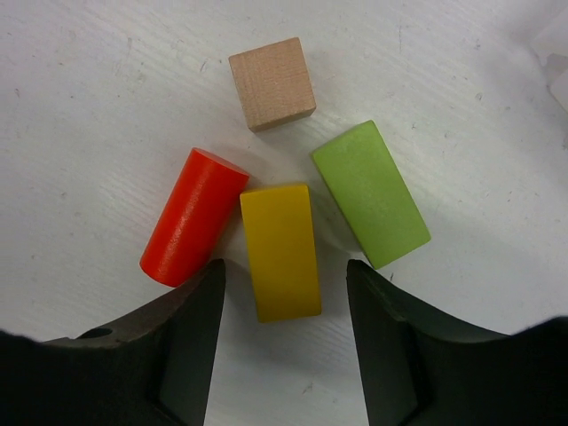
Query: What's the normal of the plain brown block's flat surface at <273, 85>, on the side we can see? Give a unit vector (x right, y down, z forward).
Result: x=0.01, y=0.15, z=-0.99
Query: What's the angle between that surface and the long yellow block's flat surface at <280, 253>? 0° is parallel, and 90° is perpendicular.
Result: 1 deg.
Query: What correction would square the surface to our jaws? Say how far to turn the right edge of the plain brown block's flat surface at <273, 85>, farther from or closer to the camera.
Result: Turn it 2 deg closer to the camera.
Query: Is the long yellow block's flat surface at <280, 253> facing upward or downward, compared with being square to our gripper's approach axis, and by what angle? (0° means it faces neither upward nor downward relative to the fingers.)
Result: 40 deg up.
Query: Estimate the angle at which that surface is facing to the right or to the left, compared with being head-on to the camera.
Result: 1 deg left.
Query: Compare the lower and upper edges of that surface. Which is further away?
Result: Lower.
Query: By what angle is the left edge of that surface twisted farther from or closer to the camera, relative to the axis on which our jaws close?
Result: 1 deg closer.
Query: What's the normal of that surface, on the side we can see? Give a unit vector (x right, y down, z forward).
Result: x=0.00, y=0.16, z=-0.99
